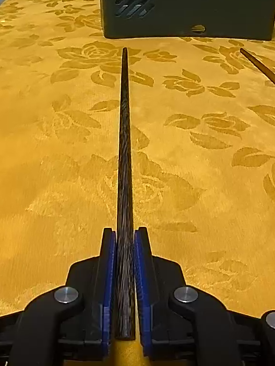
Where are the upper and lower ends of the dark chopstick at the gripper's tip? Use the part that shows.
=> (x=124, y=47) and (x=124, y=339)
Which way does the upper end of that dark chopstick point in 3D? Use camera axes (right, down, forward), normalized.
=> x=-0.03, y=-0.75, z=0.66
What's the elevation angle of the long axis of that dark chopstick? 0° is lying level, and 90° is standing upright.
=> 1 degree
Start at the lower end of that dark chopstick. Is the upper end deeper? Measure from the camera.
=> yes
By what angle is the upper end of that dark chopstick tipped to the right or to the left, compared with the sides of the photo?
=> 0 degrees
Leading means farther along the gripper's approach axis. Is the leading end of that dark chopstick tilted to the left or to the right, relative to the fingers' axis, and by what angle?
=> to the right by 1 degree
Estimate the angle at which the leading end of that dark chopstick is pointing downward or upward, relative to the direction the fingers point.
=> upward by 30 degrees
